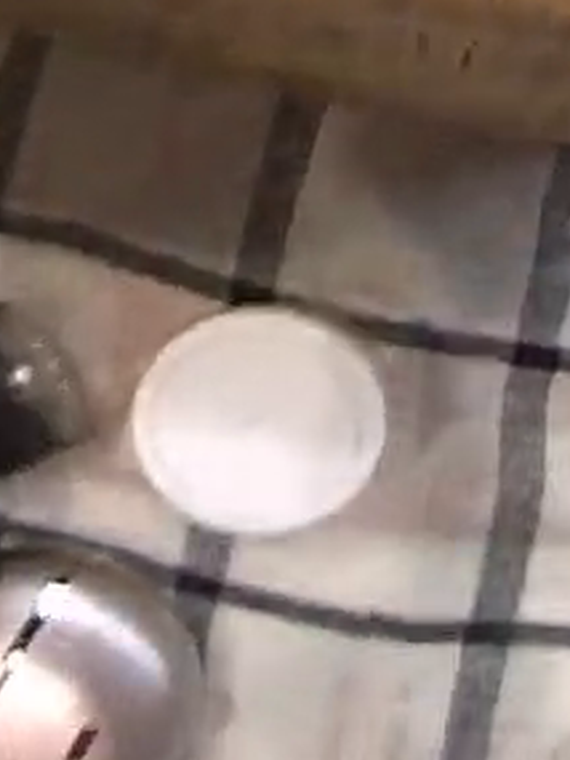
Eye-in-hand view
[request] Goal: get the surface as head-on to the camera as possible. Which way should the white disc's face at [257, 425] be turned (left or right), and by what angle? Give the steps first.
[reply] Normal (right, down, forward): x=-0.07, y=0.09, z=-0.99
Result: turn it 5° right
